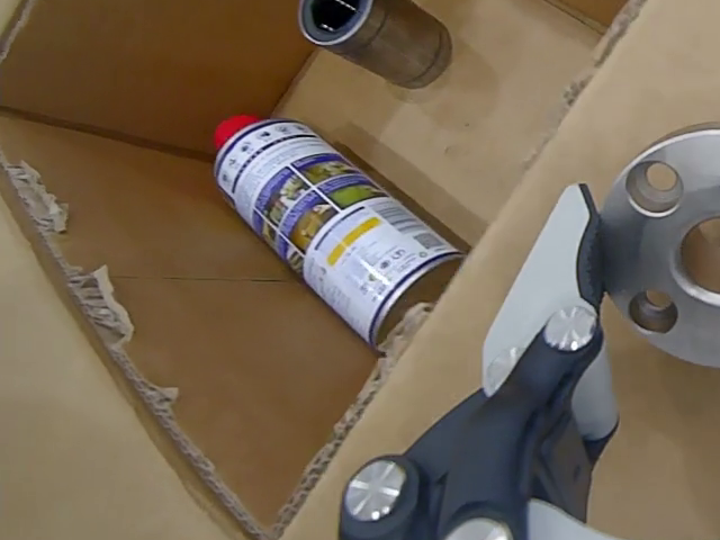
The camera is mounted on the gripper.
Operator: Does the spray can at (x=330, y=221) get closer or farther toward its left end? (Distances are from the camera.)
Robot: Farther
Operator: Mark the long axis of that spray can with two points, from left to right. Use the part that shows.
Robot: (x=225, y=120) and (x=424, y=308)
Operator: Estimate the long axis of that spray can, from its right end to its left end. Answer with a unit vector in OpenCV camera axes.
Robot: [-0.55, -0.59, 0.58]
